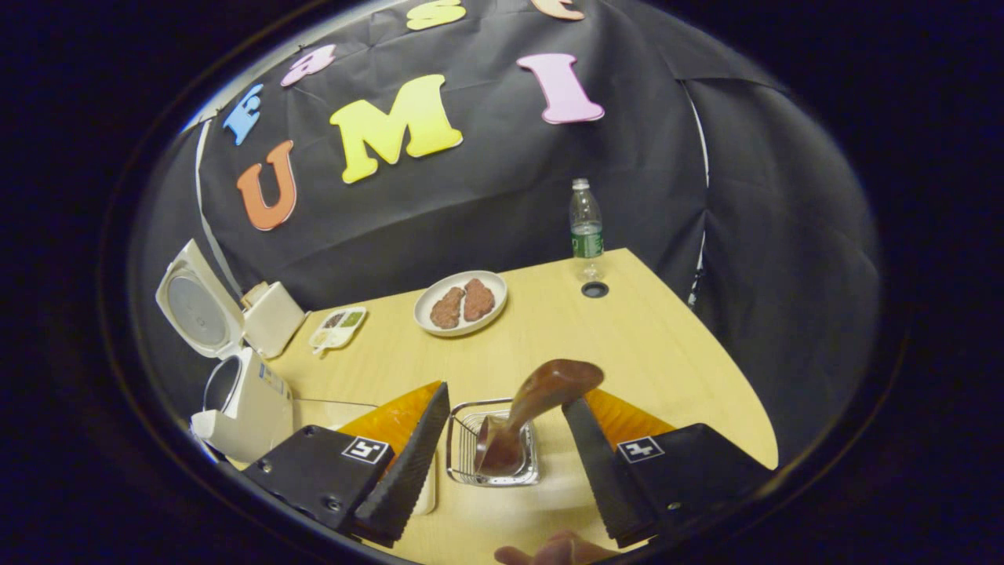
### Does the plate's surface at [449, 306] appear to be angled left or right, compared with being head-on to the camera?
left

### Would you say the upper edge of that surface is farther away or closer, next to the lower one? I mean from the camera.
farther away

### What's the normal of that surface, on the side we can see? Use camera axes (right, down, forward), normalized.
[-0.25, -0.78, -0.57]

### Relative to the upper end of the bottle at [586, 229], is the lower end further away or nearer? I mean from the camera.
further away

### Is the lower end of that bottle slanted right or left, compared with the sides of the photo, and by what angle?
4 degrees right

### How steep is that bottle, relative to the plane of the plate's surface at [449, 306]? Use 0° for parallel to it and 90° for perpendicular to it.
74 degrees

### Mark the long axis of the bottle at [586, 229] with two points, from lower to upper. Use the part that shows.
[588, 280] and [580, 178]

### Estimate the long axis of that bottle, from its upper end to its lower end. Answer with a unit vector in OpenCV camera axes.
[0.14, 0.93, 0.35]

